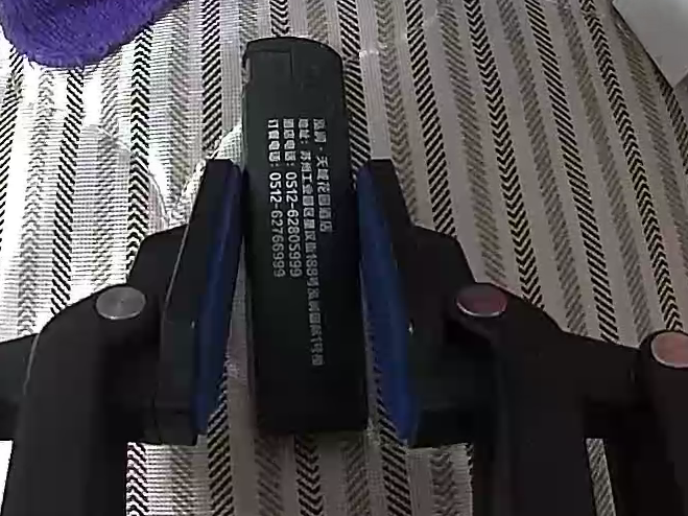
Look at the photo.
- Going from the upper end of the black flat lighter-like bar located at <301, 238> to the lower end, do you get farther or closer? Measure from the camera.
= Closer.
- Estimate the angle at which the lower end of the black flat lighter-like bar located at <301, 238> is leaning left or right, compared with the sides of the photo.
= Right by 4°.
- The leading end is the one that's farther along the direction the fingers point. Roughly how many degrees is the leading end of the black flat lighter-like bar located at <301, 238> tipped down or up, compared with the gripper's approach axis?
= Up by 43°.
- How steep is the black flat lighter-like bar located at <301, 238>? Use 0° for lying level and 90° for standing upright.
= 2°.
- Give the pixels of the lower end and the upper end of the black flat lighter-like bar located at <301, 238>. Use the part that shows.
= <314, 437> and <289, 36>
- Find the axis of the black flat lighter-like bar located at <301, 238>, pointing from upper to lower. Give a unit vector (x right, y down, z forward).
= x=0.08, y=0.98, z=-0.16
